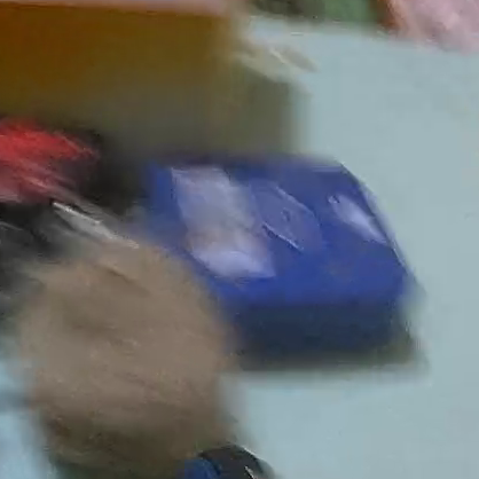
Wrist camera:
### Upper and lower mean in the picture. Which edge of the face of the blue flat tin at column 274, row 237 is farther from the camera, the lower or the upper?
Upper.

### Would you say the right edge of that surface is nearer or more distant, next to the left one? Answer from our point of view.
More distant.

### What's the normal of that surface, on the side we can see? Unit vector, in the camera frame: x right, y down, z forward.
x=0.12, y=-0.79, z=-0.60

